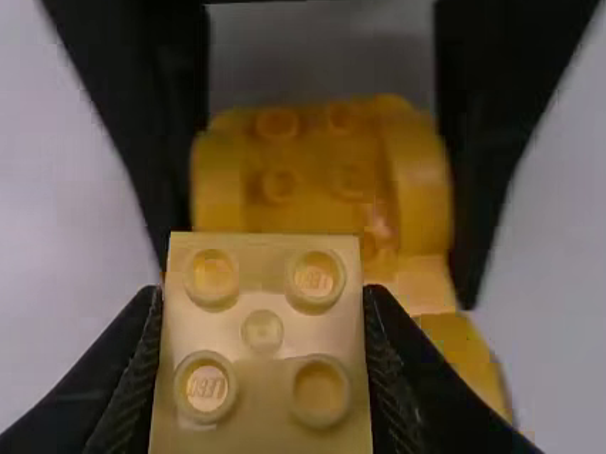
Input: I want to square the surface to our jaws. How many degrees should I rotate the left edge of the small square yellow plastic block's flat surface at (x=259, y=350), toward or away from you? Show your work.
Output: Normal (right, down, forward): [0.07, -0.33, -0.94]
Line between the fingertips: [1.00, -0.01, 0.09]
Result: Turn it toward me by 1°
